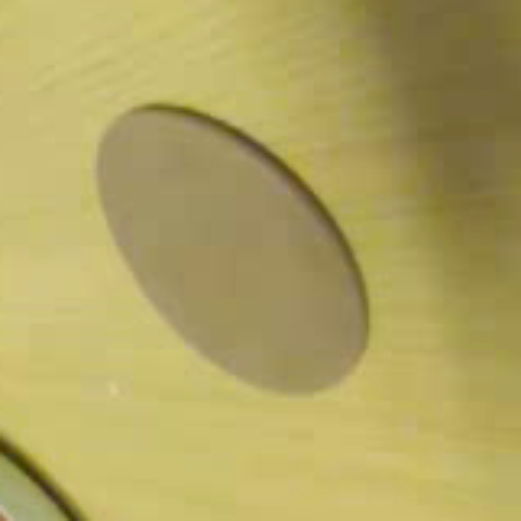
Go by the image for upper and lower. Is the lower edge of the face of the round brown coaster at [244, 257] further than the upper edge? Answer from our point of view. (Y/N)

Y

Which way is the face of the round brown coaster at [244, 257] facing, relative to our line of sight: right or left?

left

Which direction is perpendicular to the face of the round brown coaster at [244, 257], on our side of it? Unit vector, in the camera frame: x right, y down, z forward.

(-0.64, 0.55, -0.54)

